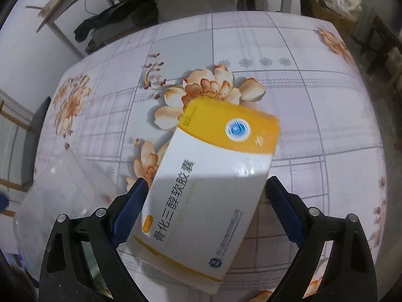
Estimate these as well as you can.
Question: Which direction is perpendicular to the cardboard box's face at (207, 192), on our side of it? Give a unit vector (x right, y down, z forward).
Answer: (-0.22, -0.23, -0.95)

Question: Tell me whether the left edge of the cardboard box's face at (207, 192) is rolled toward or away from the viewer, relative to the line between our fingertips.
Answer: Away.

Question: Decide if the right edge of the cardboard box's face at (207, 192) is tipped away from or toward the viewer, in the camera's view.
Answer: Toward.

